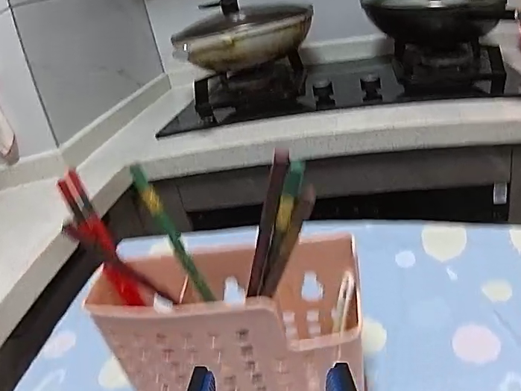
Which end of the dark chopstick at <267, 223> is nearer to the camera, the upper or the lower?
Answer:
upper
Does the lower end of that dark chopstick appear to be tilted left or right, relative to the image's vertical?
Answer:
left
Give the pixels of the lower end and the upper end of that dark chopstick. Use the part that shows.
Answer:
<252, 297> and <283, 148>
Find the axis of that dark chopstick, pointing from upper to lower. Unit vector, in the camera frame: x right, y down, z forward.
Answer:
(-0.15, 0.82, 0.56)
